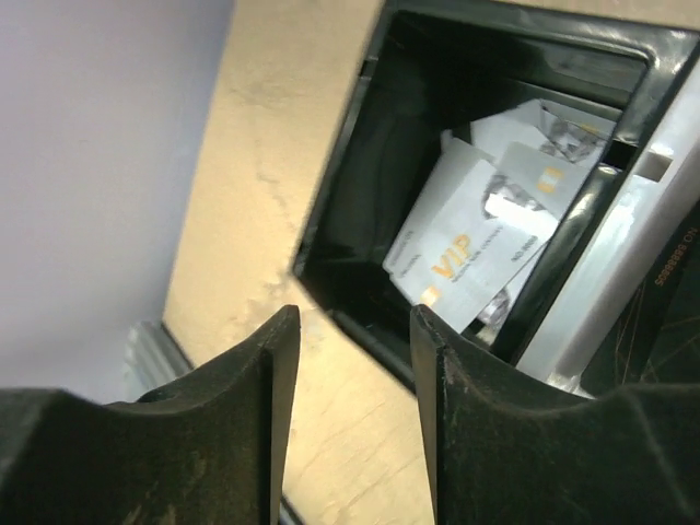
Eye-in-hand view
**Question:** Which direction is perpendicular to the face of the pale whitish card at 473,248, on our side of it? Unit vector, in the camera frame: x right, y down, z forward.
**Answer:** x=-0.67, y=-0.02, z=-0.74

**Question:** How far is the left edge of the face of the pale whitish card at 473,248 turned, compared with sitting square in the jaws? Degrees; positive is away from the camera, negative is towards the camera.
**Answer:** 41

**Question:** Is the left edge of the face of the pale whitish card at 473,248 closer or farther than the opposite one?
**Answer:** farther

